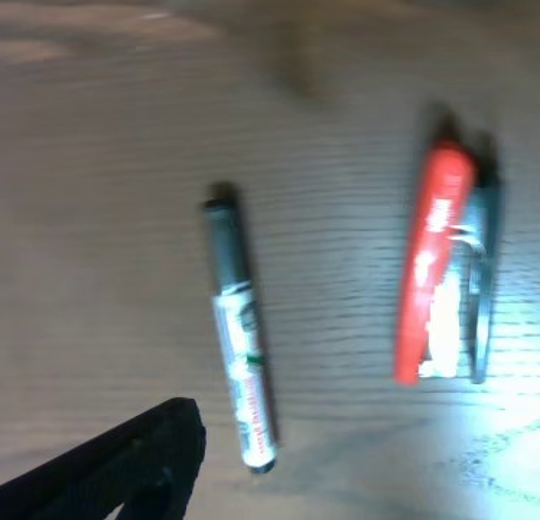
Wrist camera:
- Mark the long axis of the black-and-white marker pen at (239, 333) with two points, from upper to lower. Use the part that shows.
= (221, 198) and (258, 474)
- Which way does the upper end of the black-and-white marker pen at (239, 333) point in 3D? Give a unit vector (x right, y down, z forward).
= x=-0.09, y=-0.94, z=-0.32
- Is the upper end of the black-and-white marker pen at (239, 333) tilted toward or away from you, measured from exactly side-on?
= toward
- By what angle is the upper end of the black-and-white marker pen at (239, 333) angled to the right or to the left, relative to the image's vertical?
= 8° left
